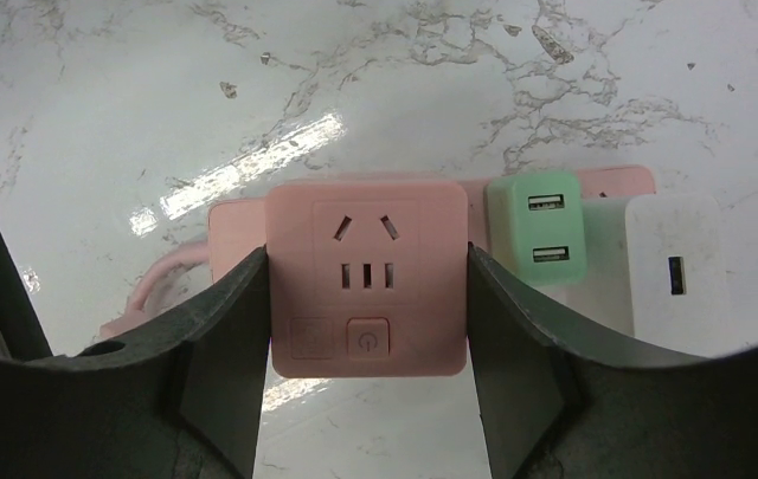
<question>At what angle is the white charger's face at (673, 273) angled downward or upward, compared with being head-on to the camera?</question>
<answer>downward by 7°</answer>
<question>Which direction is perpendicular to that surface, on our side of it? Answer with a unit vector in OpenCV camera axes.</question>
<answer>(0.02, 0.06, -1.00)</answer>
